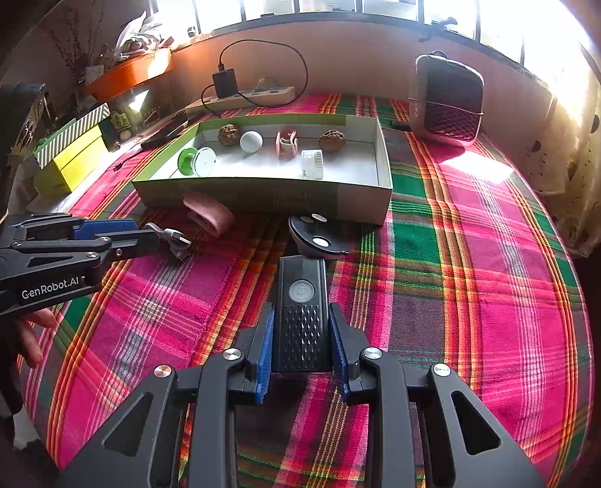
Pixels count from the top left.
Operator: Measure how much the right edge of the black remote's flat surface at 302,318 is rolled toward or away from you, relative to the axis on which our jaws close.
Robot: 3 degrees toward me.
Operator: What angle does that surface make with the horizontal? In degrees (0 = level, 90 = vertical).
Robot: 2 degrees.
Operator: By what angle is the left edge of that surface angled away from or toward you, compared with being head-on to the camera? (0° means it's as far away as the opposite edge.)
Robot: 2 degrees away from me.
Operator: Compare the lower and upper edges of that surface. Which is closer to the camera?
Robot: The lower edge.
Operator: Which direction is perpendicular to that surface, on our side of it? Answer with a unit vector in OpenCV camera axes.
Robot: [-0.04, -0.62, -0.78]
